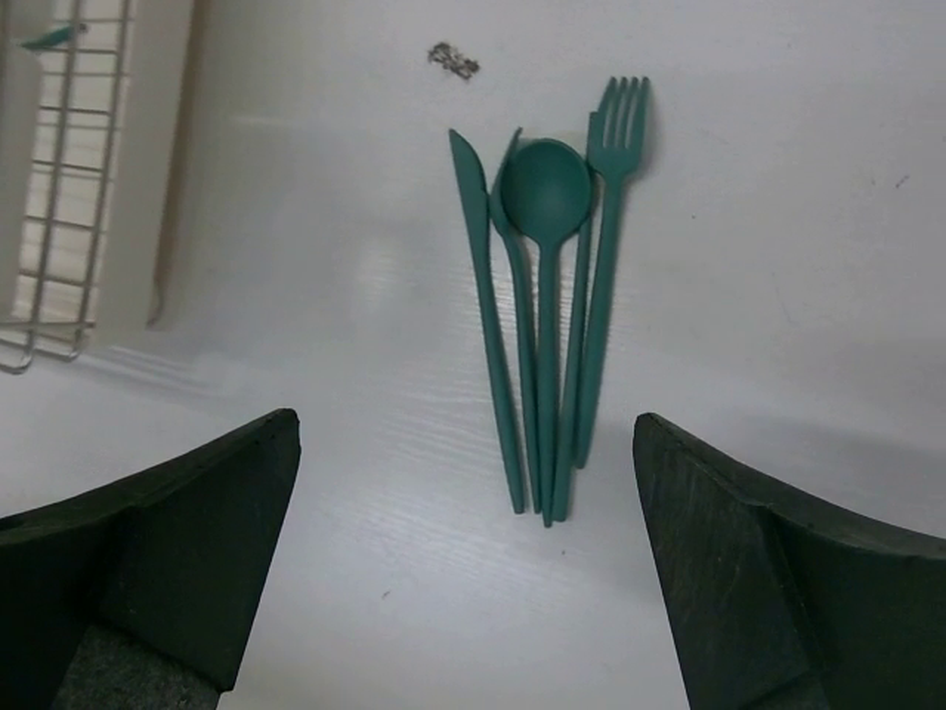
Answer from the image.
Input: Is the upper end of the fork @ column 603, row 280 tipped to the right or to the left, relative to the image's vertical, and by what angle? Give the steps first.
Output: Ends: upper column 626, row 77; lower column 581, row 468
Result: Right by 7°.
